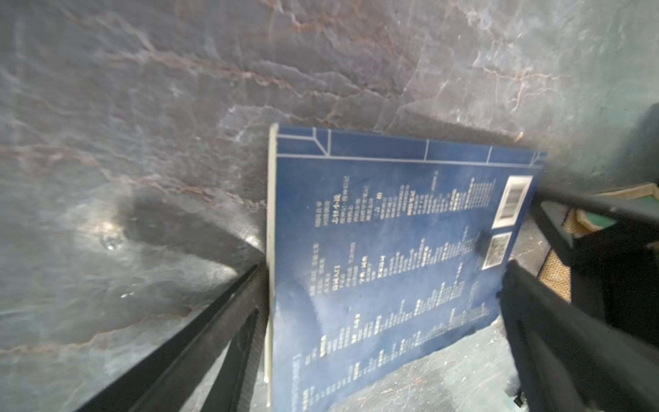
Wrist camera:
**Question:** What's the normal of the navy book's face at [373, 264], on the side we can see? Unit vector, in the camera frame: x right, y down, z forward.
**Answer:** x=0.41, y=0.33, z=-0.85

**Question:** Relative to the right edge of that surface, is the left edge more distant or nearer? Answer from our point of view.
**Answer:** Nearer.

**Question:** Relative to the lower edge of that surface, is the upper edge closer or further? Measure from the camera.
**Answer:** Closer.

